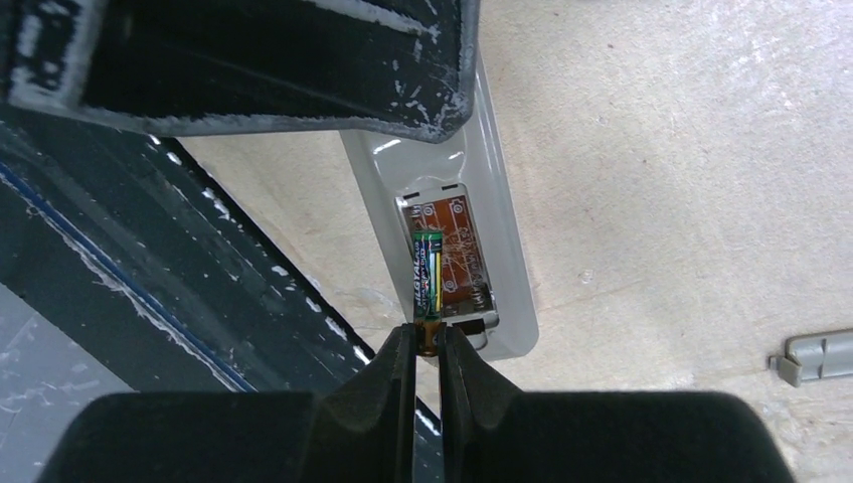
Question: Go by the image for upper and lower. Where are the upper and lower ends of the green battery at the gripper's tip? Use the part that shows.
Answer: (427, 231) and (428, 320)

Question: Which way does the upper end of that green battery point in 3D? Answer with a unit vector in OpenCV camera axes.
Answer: [-0.01, -0.99, -0.13]

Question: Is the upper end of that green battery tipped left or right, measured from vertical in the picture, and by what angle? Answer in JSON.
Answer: {"direction": "left", "degrees": 1}

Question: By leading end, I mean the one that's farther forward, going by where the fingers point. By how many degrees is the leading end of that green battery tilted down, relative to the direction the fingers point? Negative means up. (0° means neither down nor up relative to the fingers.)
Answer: -52

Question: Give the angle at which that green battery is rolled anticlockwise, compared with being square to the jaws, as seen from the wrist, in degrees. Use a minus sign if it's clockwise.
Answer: 1

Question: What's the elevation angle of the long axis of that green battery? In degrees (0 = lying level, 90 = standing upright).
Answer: 18°

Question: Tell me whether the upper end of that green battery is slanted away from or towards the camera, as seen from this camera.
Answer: towards

